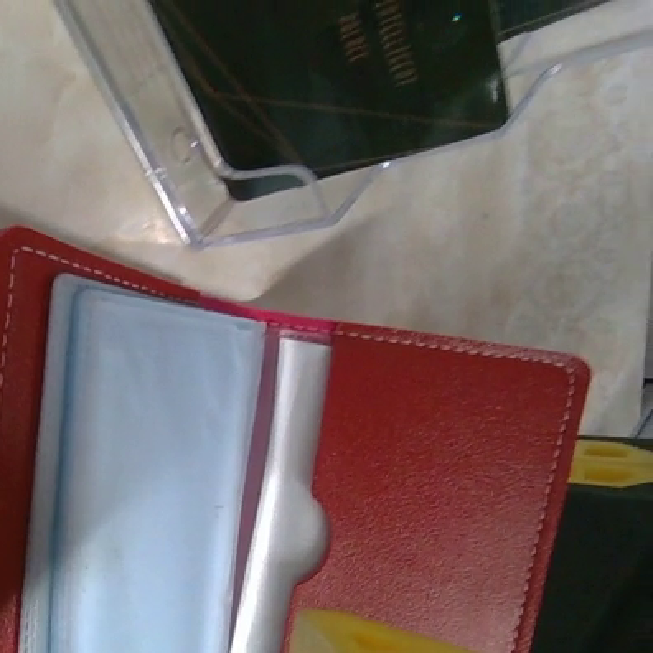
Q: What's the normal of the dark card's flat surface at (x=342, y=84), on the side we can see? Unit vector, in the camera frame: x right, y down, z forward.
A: [-0.10, 0.60, -0.80]
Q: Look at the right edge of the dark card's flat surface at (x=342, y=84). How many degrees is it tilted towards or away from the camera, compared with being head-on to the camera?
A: 4° towards the camera.
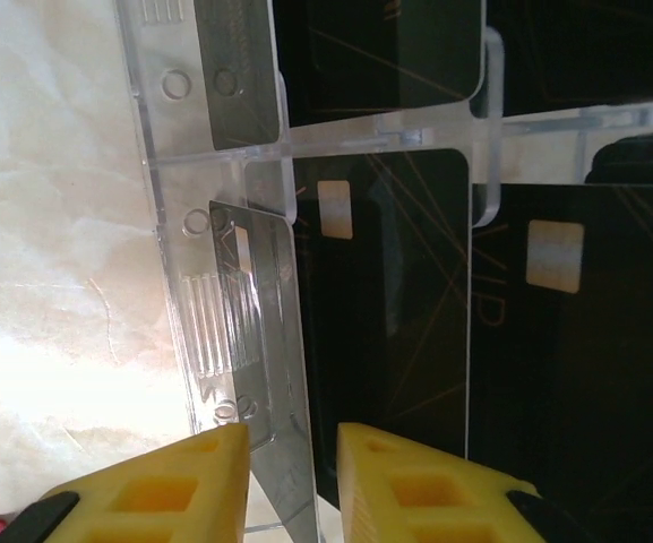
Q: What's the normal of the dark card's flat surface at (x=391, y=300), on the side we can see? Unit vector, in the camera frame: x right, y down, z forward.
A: [-0.67, 0.24, -0.70]
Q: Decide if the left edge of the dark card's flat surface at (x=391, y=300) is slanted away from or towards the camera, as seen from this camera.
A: Away from the camera.
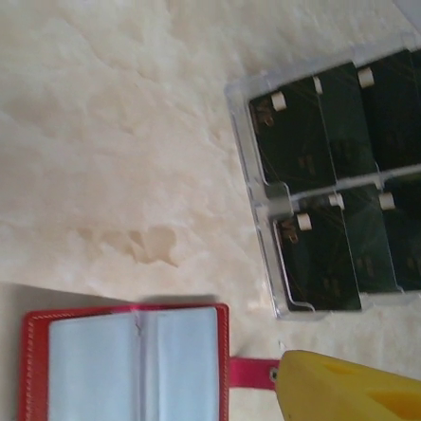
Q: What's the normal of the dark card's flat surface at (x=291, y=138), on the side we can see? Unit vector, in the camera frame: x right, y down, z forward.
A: [-0.39, 0.10, -0.91]
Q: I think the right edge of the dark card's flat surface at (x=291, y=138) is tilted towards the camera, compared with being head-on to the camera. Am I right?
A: Yes.
